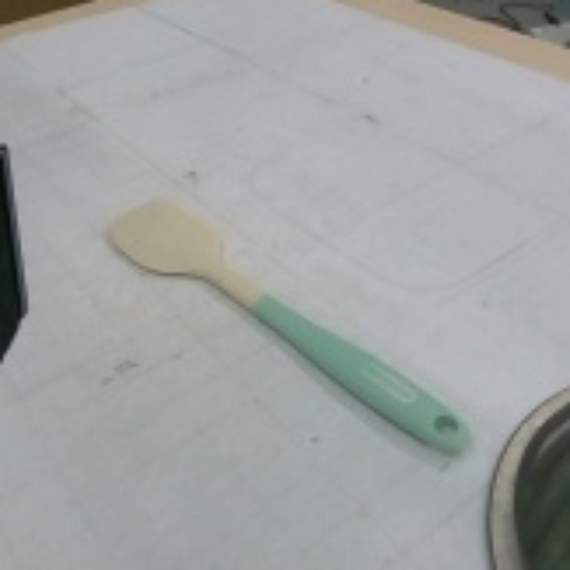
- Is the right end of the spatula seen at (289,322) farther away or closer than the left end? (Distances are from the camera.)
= Closer
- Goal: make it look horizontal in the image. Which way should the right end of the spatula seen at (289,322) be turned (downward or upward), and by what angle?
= Turn it upward by 36 degrees
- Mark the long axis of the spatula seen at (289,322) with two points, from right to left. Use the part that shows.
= (463,447) and (127,205)
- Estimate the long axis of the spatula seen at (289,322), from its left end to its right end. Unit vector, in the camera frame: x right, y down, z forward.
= x=0.66, y=0.43, z=-0.62
